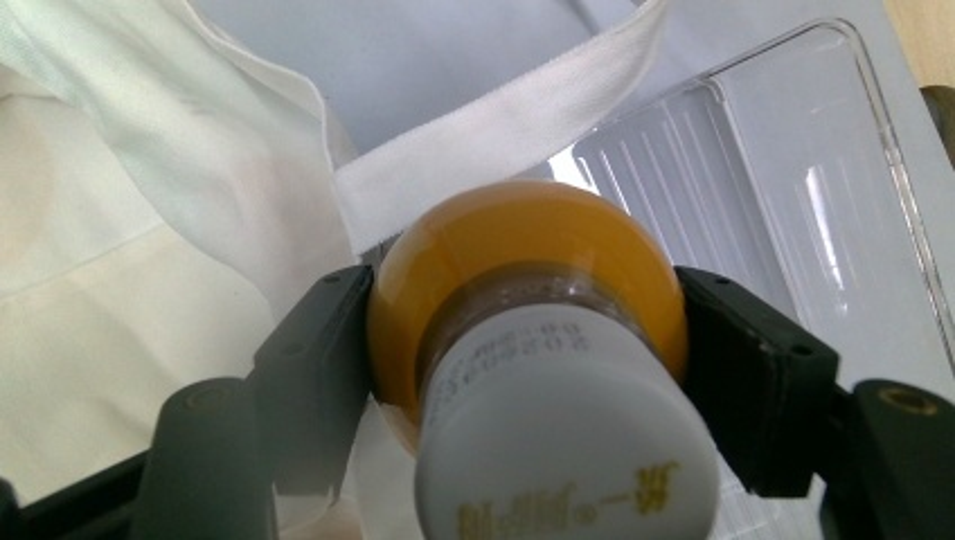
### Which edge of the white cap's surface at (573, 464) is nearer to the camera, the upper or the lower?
the upper edge

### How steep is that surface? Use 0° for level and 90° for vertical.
4 degrees

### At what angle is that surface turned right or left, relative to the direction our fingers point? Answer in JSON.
{"direction": "right", "degrees": 1}

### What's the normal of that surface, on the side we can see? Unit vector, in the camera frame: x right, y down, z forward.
[0.03, 0.10, -0.99]

